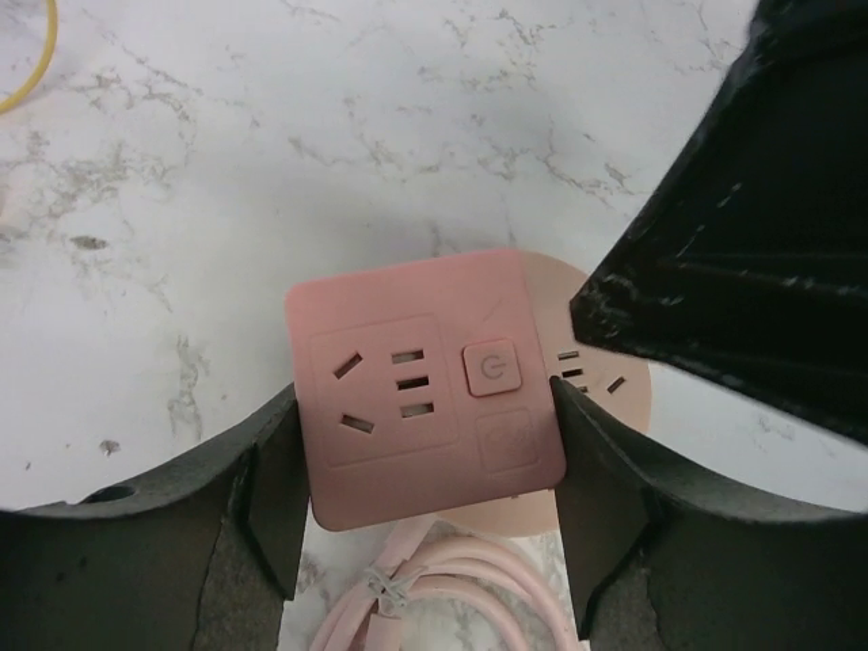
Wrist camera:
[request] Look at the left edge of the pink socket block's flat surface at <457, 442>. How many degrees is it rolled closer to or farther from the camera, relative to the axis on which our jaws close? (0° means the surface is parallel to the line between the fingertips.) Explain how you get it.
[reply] Normal (right, down, forward): [0.01, -0.20, -0.98]
Line between the fingertips: [1.00, -0.01, -0.02]
Result: 2° closer
